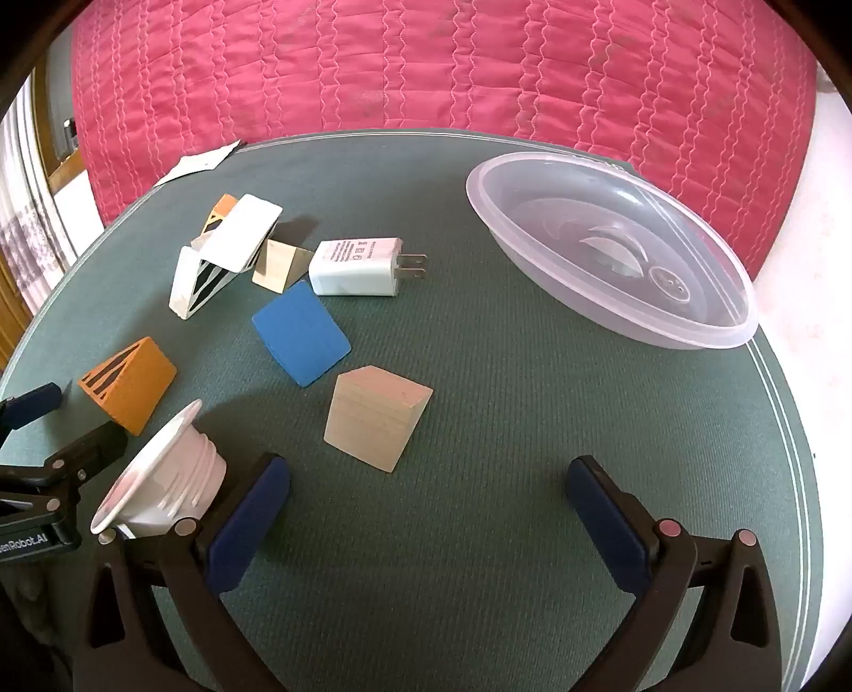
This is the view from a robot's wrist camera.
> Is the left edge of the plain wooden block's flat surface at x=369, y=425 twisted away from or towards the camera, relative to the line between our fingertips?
Away from the camera.
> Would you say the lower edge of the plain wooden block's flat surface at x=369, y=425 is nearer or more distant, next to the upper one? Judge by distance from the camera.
More distant.
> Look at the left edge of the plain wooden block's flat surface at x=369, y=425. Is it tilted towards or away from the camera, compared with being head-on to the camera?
Away from the camera.
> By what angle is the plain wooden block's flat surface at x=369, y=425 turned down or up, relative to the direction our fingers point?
7 degrees up.
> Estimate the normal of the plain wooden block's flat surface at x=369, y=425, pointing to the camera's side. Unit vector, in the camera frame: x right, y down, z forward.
x=-0.28, y=0.08, z=-0.96
